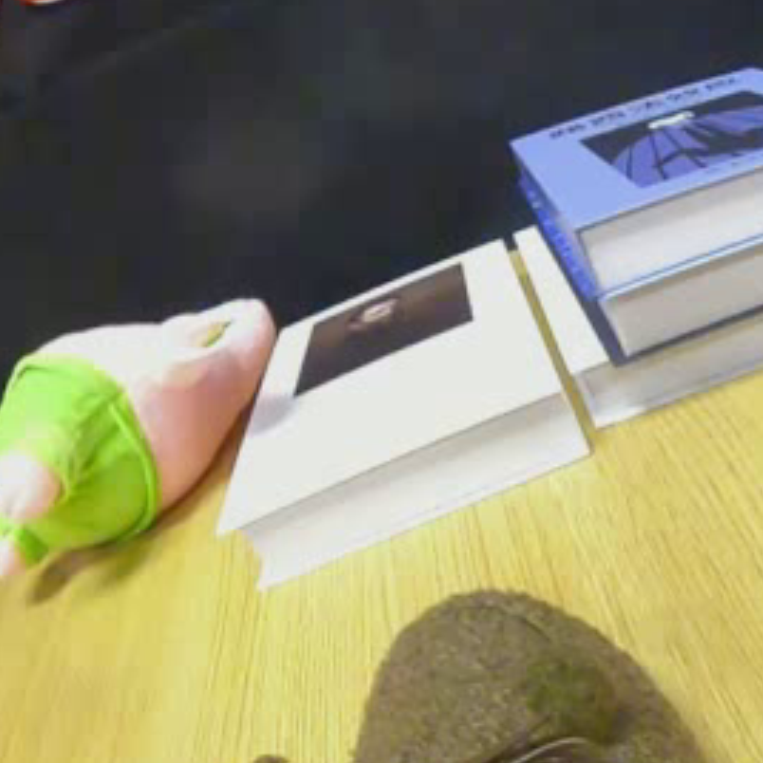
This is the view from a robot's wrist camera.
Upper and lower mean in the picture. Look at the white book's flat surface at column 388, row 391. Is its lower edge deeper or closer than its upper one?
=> closer
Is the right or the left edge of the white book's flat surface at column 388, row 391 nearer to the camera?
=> right
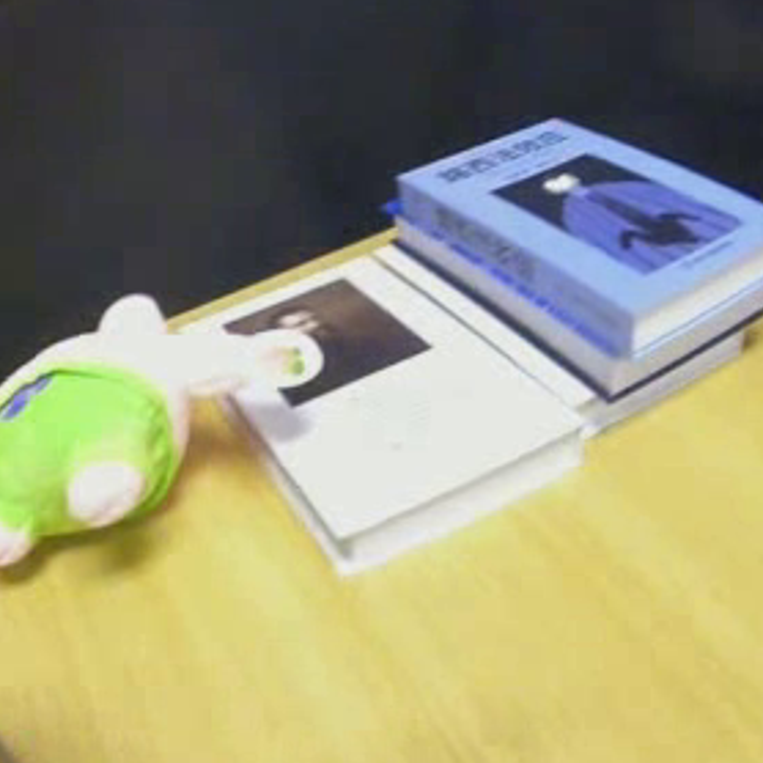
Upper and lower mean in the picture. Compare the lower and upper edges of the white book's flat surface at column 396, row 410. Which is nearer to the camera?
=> lower
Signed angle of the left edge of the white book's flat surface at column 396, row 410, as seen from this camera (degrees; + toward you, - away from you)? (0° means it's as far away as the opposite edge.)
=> -9
